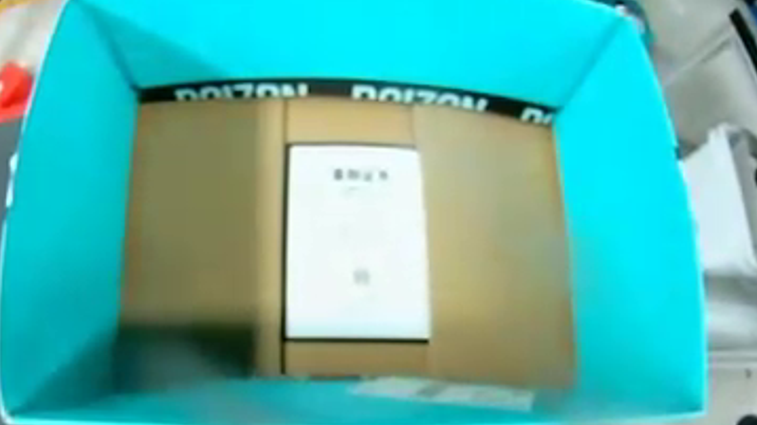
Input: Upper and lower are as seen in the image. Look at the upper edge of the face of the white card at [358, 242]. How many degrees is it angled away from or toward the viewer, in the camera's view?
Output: away from the viewer by 15 deg
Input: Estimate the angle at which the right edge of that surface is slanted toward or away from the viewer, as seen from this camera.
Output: away from the viewer by 4 deg
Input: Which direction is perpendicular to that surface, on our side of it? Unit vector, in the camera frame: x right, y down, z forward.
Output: x=0.11, y=-0.32, z=-0.94
